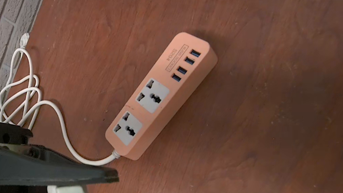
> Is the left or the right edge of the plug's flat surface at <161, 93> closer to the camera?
right
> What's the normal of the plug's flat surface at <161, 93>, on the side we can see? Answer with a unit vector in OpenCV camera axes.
[-0.37, -0.32, -0.87]
